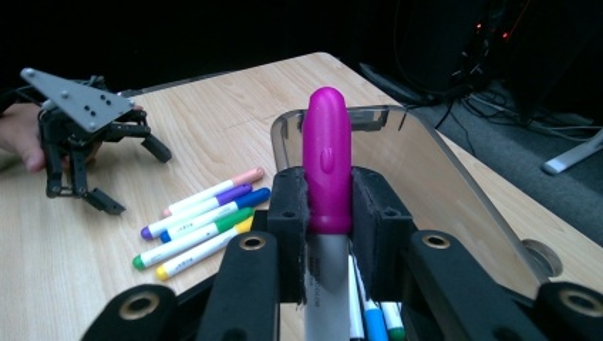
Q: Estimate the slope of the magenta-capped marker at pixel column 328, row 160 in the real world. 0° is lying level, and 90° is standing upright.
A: 32°
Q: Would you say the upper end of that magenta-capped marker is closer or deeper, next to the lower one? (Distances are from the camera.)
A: deeper
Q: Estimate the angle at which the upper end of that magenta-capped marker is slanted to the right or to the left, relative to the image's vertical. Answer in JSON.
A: {"direction": "left", "degrees": 1}
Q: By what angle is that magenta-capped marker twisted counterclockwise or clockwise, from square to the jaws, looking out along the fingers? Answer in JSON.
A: {"direction": "CCW", "degrees": 1}
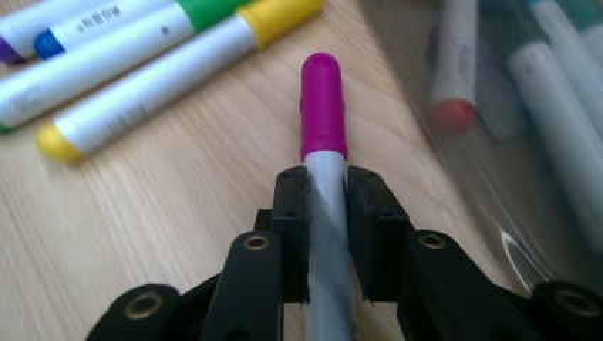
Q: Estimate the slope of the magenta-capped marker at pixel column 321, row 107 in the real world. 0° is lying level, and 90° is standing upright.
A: 3°
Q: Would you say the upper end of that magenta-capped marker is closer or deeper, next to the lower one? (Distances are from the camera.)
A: deeper
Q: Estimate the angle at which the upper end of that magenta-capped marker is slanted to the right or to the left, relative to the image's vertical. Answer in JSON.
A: {"direction": "left", "degrees": 4}
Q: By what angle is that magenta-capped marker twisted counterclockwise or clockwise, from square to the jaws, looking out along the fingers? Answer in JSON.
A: {"direction": "CCW", "degrees": 3}
